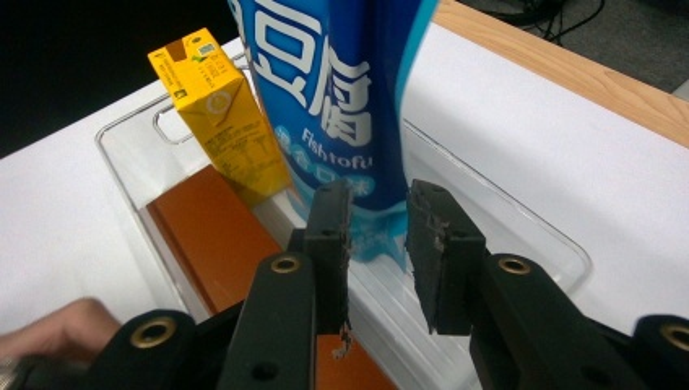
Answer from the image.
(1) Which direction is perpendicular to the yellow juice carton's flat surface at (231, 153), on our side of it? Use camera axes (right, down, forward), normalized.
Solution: (0.54, 0.66, -0.52)
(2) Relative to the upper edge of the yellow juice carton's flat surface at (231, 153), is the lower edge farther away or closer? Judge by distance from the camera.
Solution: farther away
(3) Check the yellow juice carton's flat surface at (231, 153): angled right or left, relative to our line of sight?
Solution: right
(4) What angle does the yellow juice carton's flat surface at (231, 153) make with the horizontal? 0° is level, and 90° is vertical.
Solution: 89°
